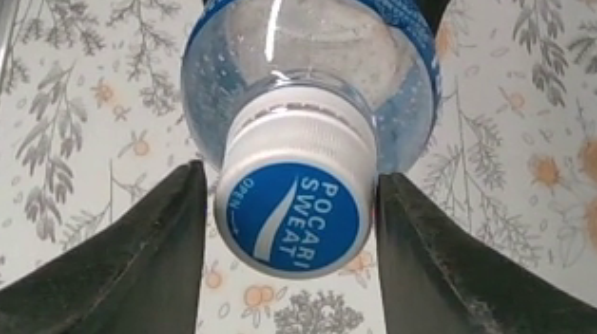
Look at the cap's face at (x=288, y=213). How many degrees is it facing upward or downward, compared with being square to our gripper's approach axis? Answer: Up by 27 degrees
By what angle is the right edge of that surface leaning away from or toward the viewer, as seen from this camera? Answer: Toward by 3 degrees
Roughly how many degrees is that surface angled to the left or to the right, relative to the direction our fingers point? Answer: Left by 2 degrees
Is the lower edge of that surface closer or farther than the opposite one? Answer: Farther
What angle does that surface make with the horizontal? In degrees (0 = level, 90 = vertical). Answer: 46 degrees
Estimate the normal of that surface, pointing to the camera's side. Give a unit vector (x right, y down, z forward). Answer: (-0.03, 0.48, -0.88)
